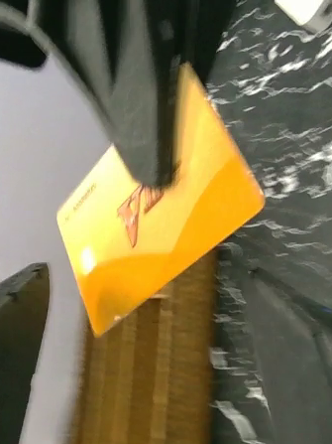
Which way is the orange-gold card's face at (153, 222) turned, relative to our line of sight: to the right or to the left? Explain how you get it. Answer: Normal (right, down, forward): (-0.69, -0.02, -0.72)
Result: To the left
